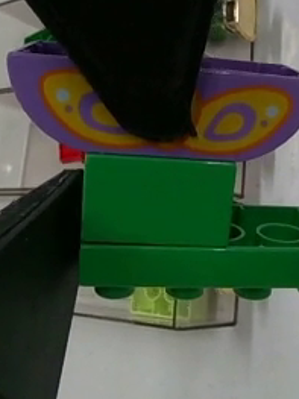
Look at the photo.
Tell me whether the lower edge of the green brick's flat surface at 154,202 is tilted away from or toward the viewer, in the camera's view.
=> away
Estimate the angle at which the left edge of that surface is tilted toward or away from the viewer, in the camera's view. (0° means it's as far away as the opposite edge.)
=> 0°
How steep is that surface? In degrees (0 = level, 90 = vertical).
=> 49°
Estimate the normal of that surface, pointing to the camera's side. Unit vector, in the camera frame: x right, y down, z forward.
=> [-0.01, 0.40, -0.92]
